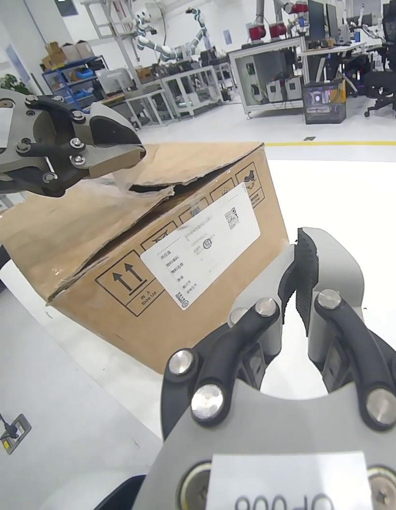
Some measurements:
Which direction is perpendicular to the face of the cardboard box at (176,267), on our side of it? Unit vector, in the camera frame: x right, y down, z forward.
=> (0.54, 0.26, -0.80)
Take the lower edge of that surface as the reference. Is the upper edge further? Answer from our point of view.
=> No
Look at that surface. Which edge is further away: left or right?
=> The right edge
